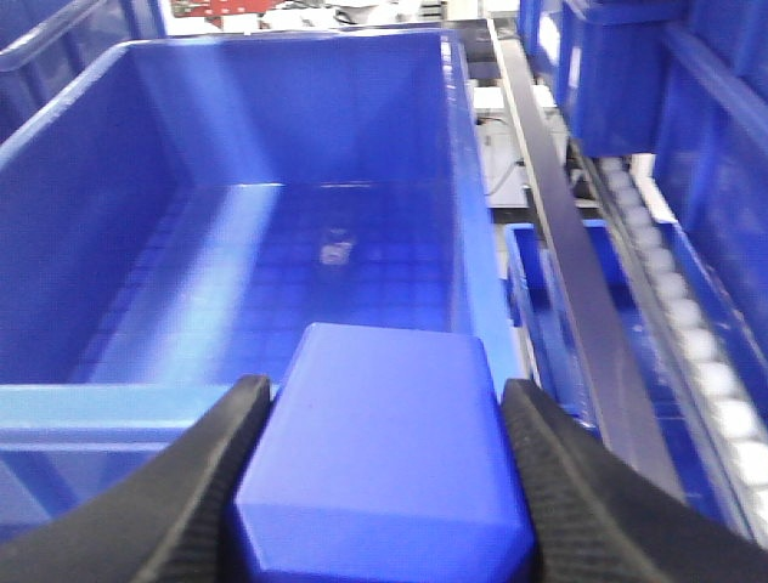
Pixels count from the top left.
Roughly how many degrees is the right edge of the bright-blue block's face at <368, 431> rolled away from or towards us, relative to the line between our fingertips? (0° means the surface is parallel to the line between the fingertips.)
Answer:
2 degrees away
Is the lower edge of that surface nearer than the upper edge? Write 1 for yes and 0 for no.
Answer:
1
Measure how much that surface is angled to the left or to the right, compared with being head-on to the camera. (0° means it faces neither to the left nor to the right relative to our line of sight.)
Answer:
4 degrees right
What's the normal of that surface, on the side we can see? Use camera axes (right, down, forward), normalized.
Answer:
x=0.06, y=-0.90, z=-0.43
